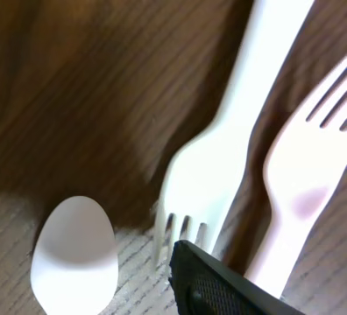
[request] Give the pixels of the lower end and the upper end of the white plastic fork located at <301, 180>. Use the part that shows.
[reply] <269, 294> and <336, 57>
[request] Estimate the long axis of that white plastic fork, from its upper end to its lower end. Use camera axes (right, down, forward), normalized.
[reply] x=-0.17, y=0.97, z=0.15
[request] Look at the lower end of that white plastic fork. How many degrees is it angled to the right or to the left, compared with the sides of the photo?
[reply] 16° to the left.
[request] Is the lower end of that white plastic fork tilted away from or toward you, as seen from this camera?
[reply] Away from me.
